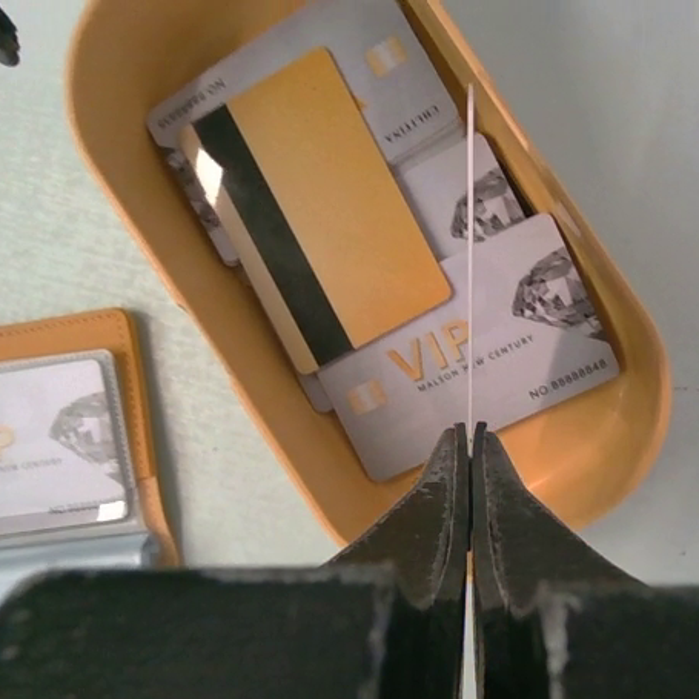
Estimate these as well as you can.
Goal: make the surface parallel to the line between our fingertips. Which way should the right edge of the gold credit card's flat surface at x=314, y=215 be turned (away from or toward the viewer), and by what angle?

Turn it 5° away from the viewer.

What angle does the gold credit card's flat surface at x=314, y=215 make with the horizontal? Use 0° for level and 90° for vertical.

1°.

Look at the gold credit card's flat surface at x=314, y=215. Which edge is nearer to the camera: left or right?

Right.

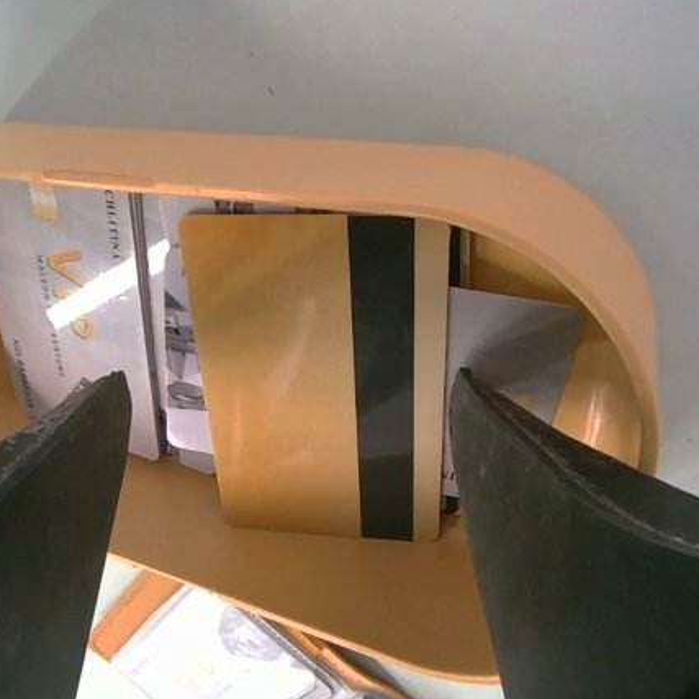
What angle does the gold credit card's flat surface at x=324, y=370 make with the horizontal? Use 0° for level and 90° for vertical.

12°.

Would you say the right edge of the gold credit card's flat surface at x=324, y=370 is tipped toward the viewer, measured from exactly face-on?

Yes.

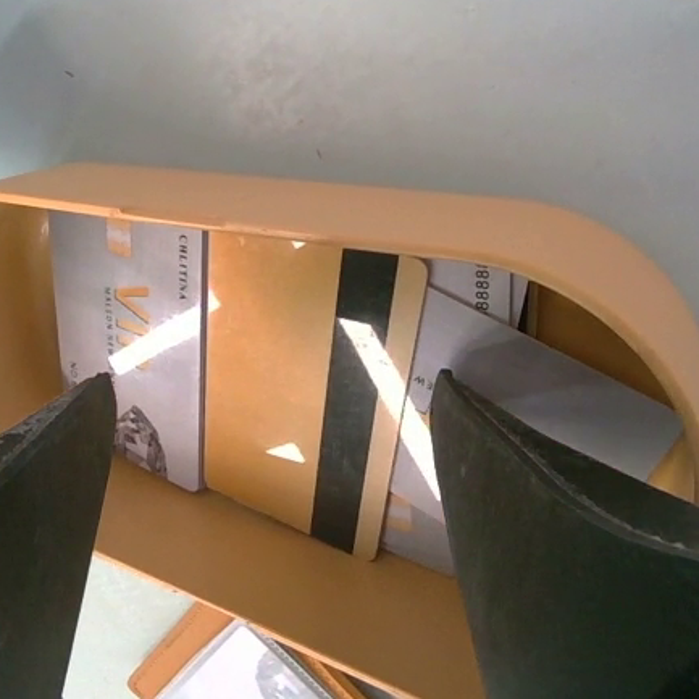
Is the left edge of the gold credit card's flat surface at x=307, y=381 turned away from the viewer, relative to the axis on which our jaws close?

Yes.

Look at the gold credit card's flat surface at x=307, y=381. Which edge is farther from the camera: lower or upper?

Lower.

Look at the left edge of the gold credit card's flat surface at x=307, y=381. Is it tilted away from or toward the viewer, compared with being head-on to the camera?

Away.

